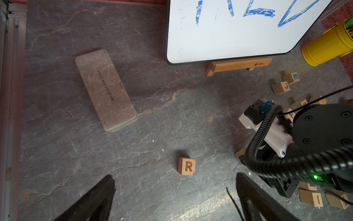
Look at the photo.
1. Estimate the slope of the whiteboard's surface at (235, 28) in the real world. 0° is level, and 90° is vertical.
66°.
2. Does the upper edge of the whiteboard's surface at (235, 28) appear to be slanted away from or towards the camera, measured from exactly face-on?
Towards the camera.
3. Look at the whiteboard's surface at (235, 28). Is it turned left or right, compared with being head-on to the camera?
Right.
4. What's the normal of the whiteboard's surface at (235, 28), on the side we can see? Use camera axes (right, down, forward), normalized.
x=0.33, y=0.76, z=-0.56
